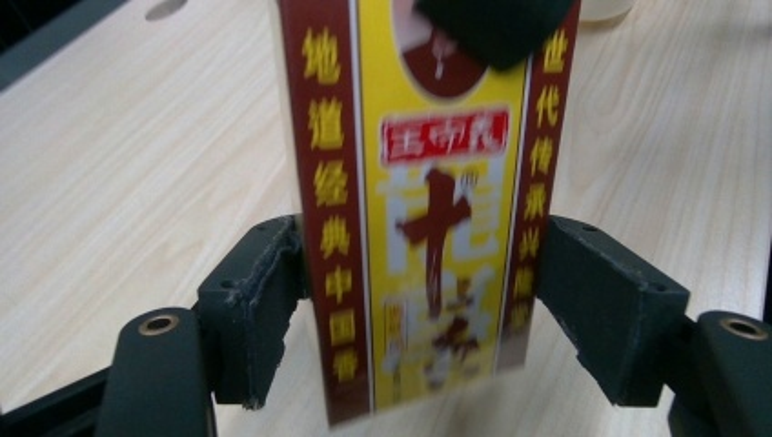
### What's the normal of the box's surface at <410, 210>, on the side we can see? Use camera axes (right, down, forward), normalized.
[0.28, 0.37, -0.89]

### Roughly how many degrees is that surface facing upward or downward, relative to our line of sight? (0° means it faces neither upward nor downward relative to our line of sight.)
22° downward

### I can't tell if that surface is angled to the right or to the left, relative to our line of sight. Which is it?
To the right

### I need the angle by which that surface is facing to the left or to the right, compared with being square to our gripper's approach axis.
16° to the right

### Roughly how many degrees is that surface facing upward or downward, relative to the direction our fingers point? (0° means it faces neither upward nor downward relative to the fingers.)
5° downward

